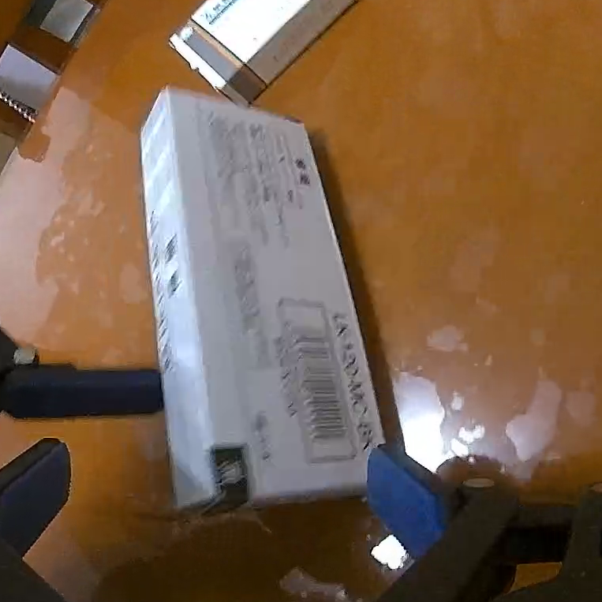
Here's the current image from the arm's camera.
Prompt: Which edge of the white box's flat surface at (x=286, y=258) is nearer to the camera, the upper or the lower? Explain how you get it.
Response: Normal (right, down, forward): [0.53, -0.41, -0.74]
Result: lower

